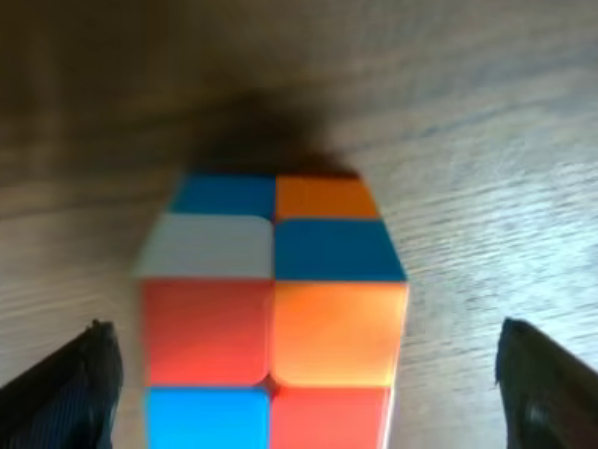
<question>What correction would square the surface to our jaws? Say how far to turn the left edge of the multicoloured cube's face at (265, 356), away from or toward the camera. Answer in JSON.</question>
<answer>{"turn": "away", "degrees": 3}</answer>
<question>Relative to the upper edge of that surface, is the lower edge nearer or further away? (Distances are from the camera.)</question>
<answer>Further away</answer>
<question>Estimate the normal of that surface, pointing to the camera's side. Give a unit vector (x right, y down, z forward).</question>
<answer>x=0.05, y=0.44, z=-0.90</answer>
